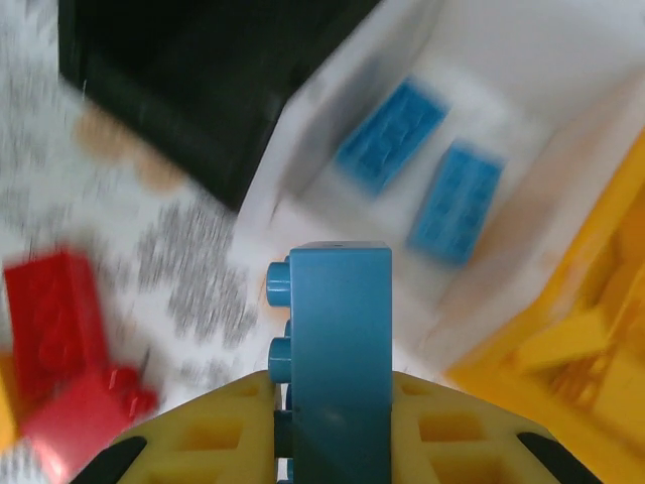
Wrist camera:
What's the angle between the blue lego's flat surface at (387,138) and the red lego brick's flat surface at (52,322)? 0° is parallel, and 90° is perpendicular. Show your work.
Normal (right, down, forward): [-0.04, -0.21, -0.98]
Other normal: [0.05, -0.22, -0.97]
Result: 6°
